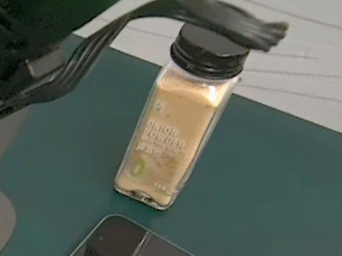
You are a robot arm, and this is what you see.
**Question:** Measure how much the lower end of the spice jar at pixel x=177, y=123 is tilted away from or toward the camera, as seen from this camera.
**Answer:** 29 deg away from the camera

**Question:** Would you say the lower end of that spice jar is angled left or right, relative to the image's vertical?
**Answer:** left

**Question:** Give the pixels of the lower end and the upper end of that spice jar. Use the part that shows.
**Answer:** x=138, y=202 and x=221, y=34

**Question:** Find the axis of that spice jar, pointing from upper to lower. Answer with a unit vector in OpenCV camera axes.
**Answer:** x=-0.35, y=0.81, z=0.48

